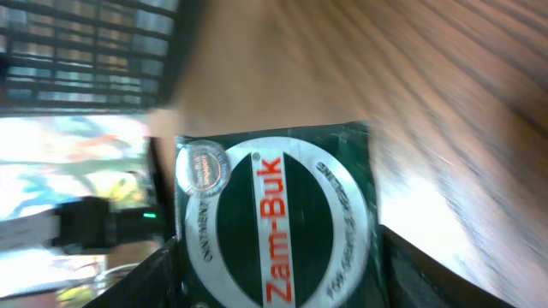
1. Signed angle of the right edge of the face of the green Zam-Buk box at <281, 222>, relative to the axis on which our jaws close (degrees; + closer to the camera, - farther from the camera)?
1
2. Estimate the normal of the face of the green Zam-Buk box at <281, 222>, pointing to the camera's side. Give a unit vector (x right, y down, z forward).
(-0.01, -0.06, -1.00)
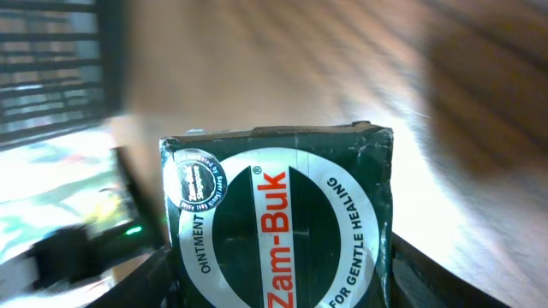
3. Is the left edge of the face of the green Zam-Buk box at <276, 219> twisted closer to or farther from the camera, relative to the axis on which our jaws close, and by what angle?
3° farther
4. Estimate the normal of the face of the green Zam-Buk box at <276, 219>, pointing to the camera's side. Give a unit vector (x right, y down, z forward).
(-0.06, 0.11, -0.99)
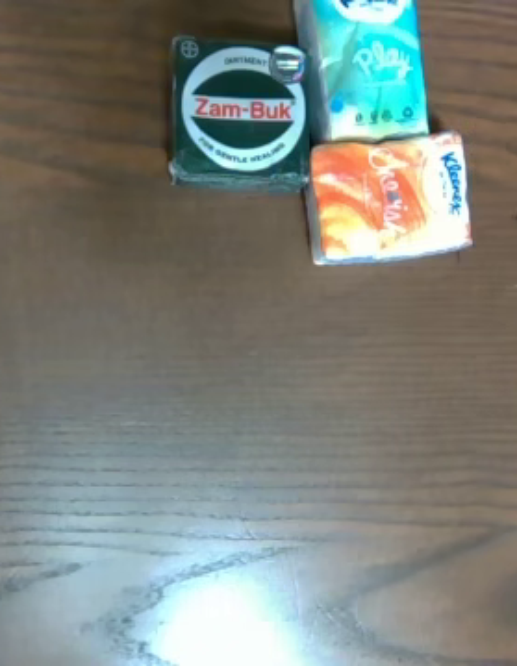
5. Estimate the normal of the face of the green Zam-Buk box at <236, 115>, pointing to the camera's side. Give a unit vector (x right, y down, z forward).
(0.14, 0.02, -0.99)
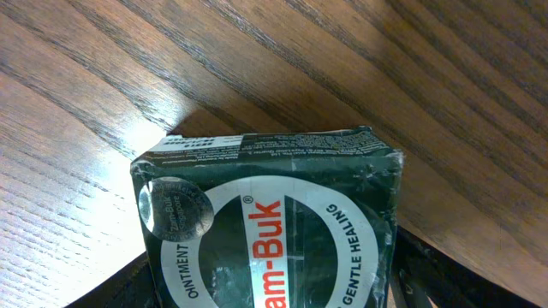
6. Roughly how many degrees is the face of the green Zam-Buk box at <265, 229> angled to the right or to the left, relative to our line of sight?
2° left
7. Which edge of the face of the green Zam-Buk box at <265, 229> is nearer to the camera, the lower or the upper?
upper
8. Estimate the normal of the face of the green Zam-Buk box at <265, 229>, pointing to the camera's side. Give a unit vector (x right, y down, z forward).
(0.00, 0.30, -0.95)
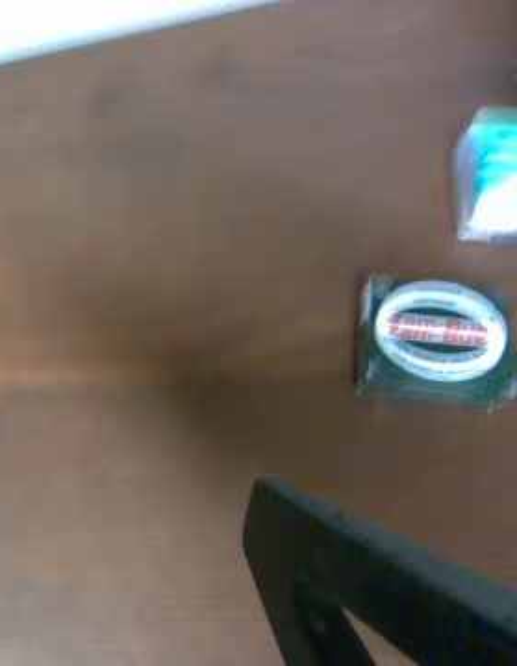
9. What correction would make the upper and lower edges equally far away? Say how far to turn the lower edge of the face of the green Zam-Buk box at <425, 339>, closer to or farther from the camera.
turn it 29° farther from the camera
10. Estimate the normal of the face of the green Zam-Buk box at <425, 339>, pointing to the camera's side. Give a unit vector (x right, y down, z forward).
(0.13, -0.47, -0.88)
